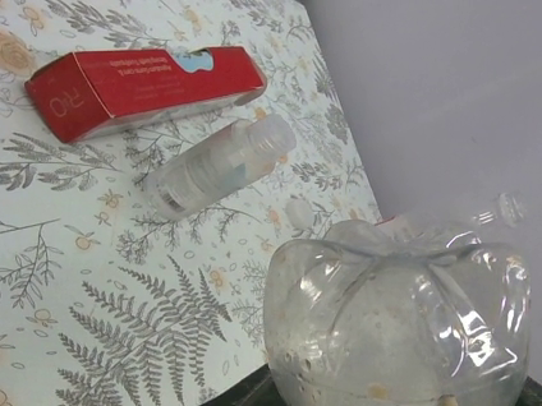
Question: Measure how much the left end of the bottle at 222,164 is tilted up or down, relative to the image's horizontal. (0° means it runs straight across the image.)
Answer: down by 29 deg

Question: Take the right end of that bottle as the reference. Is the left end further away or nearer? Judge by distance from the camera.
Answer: further away

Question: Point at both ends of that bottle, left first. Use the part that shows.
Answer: 152,204 and 289,127

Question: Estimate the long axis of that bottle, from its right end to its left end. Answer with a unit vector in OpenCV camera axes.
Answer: [-0.77, 0.40, 0.49]

